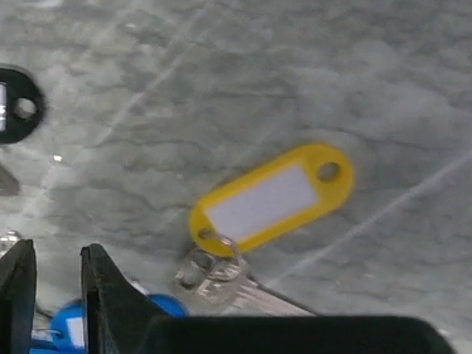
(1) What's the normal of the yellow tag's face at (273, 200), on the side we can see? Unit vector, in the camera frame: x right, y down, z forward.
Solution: (0.12, 0.34, -0.93)
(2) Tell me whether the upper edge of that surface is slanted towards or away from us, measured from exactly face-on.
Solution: Towards.
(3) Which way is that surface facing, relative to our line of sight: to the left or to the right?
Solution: Right.
